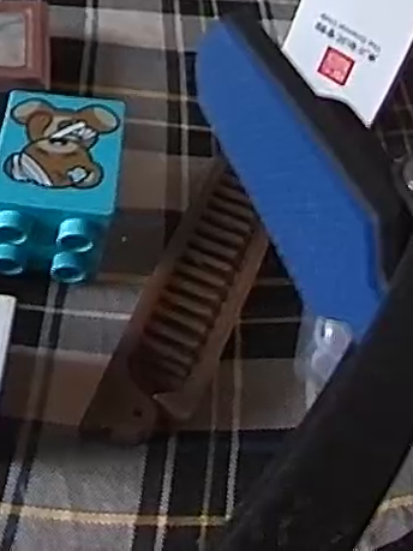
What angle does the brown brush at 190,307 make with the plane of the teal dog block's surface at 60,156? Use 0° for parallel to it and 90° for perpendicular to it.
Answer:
2°
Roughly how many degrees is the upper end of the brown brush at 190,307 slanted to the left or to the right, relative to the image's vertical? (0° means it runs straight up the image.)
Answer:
to the right by 22°
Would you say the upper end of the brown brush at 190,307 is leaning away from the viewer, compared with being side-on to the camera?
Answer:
yes
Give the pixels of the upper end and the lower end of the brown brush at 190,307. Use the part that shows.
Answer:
241,163 and 125,445
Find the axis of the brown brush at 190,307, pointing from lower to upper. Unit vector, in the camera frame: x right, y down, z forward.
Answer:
x=0.26, y=-0.83, z=0.50
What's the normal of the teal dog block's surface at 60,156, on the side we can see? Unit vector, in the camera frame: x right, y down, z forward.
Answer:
x=0.22, y=-0.48, z=-0.85
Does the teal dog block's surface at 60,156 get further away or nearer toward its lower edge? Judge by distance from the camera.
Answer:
nearer
